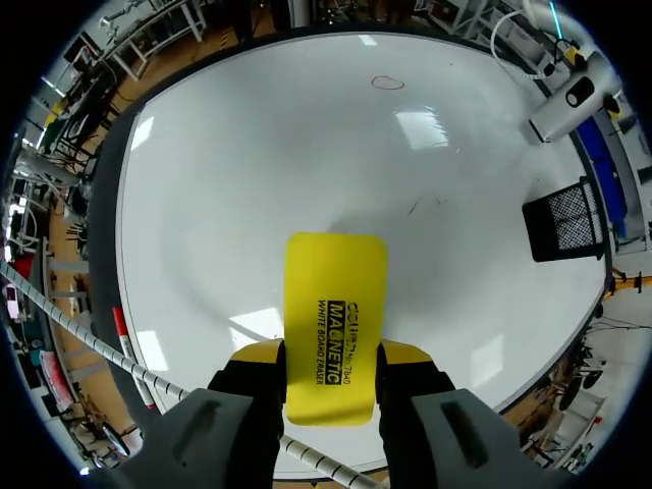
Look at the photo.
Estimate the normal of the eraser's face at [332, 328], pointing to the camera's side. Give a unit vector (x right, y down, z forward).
(0.01, -0.11, -0.99)

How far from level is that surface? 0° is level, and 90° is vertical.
3 degrees

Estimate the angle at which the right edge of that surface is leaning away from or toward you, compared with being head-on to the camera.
Away by 2 degrees

